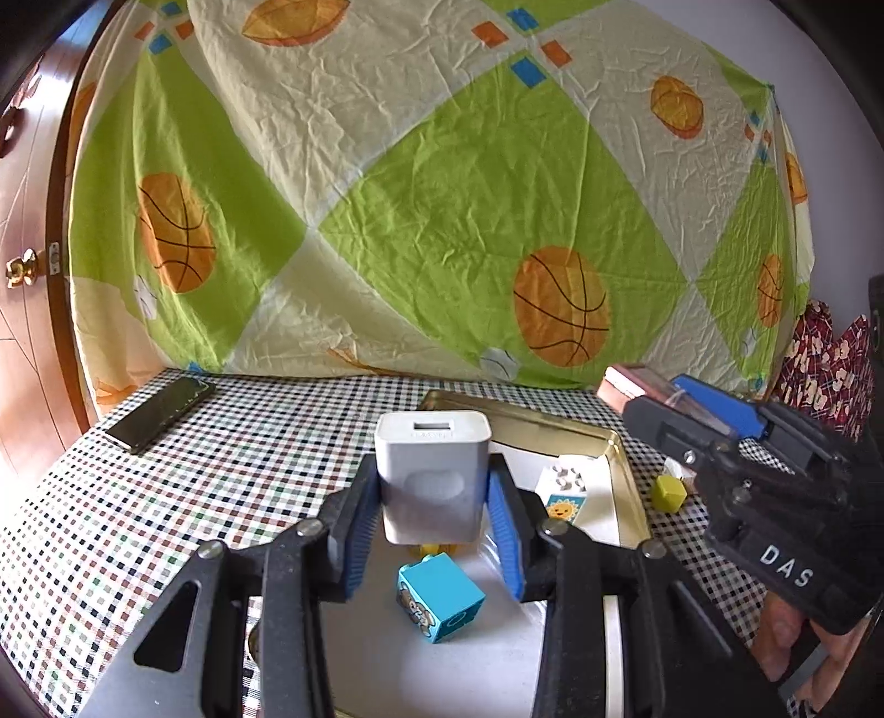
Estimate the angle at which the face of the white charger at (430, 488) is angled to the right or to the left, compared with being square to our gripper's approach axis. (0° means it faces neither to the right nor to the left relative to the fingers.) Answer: 1 degree left
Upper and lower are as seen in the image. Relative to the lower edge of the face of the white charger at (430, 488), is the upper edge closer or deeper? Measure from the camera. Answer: closer
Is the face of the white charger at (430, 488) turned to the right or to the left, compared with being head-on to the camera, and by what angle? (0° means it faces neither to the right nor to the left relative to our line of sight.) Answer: 0 degrees
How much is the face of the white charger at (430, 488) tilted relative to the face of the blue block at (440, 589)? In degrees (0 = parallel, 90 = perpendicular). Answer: 81 degrees
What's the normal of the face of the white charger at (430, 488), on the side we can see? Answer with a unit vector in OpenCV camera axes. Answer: x=0.03, y=0.17, z=-0.98
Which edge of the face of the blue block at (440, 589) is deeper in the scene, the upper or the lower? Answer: upper
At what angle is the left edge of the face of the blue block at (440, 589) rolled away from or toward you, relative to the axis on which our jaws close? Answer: 6 degrees toward
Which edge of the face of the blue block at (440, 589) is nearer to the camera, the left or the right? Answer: left
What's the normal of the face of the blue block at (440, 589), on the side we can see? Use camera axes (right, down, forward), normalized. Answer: x=0.13, y=-0.94, z=-0.32
